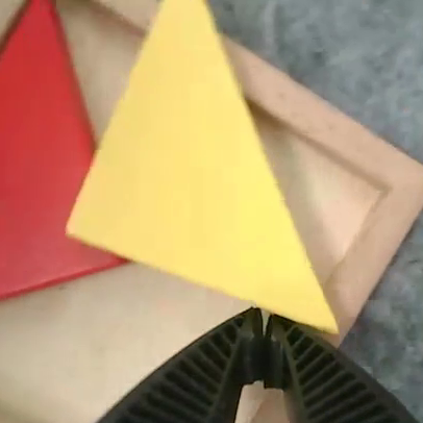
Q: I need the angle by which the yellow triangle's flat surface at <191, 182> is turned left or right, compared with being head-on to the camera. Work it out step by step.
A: Normal (right, down, forward): [-0.08, -0.01, -1.00]
Result: Left by 7°.
